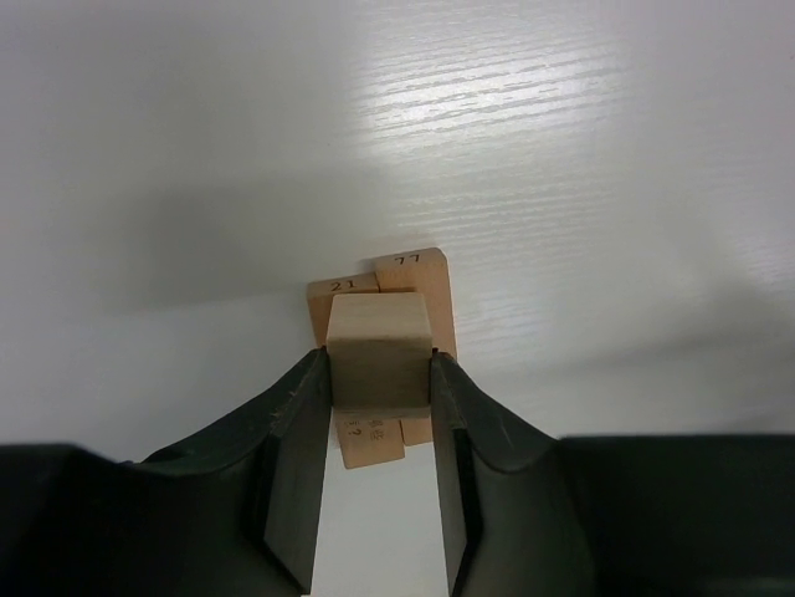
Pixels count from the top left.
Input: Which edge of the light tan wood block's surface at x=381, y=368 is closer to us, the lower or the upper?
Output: upper
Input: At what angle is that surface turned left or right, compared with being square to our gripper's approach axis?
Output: right by 1°
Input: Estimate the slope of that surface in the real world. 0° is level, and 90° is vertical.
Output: 9°
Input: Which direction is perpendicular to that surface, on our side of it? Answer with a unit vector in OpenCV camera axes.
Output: [0.02, 0.30, -0.95]
